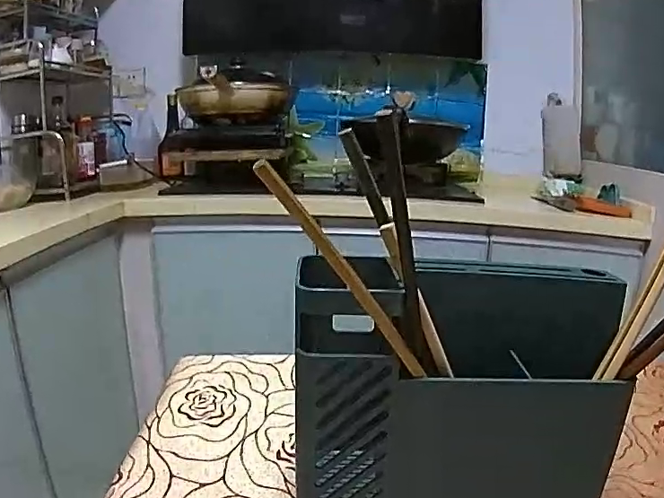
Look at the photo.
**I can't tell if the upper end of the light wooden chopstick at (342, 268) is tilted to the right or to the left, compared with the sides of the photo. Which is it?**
Left.

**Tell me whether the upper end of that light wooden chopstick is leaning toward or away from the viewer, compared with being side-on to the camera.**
Toward.

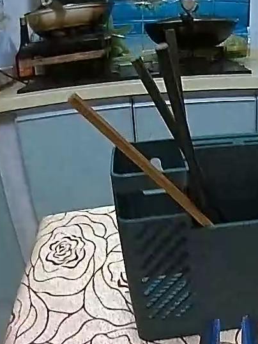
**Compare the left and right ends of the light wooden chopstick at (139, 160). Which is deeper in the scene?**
Right.

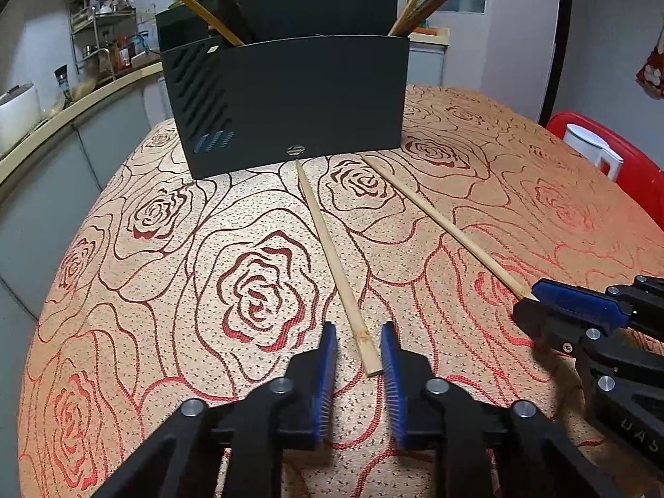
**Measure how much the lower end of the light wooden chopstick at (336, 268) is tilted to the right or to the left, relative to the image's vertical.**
Right by 21 degrees.

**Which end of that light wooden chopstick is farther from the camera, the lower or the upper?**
Upper.

